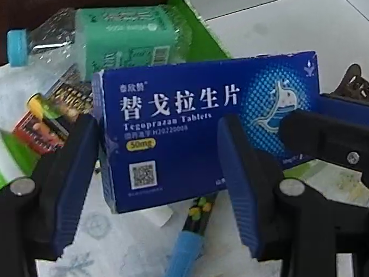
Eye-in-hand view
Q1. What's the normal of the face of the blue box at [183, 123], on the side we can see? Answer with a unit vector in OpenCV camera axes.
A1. [0.42, 0.14, -0.90]

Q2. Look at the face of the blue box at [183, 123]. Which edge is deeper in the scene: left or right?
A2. the right edge

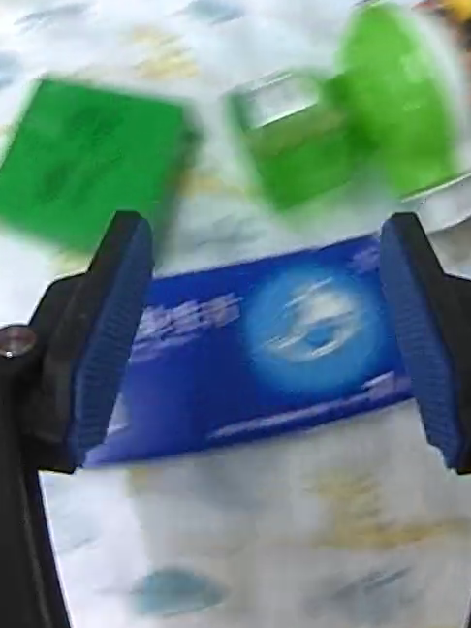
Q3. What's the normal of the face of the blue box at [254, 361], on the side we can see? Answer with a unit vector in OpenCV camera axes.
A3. [-0.01, -0.26, -0.96]

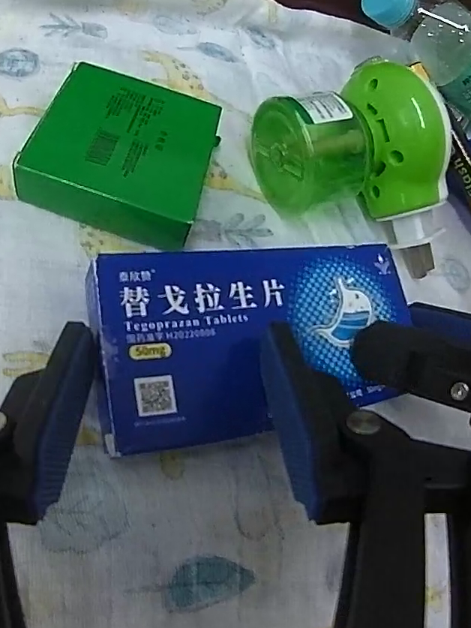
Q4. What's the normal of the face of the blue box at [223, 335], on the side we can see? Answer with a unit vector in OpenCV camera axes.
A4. [0.36, -0.25, -0.90]

